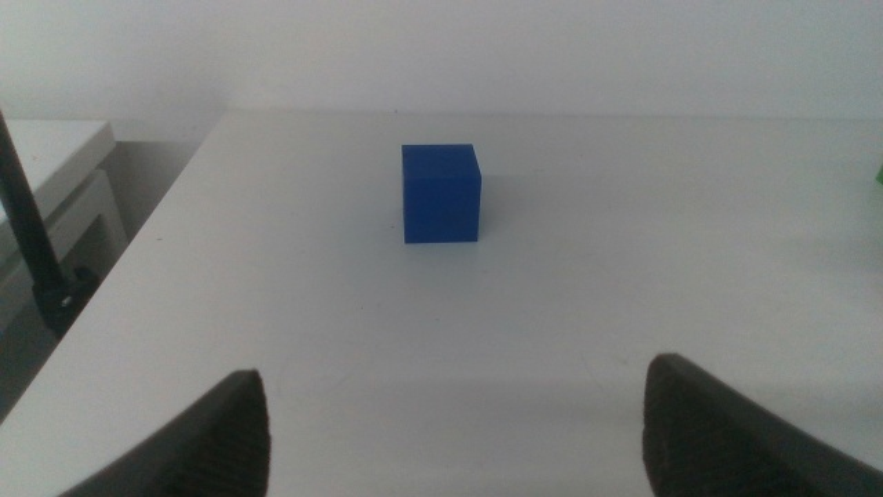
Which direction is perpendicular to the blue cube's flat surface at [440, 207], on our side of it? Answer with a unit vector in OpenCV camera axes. (0.06, 0.62, -0.78)
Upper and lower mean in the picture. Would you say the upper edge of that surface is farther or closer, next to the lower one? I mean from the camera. closer
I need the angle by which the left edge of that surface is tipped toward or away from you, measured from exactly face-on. toward me by 4 deg
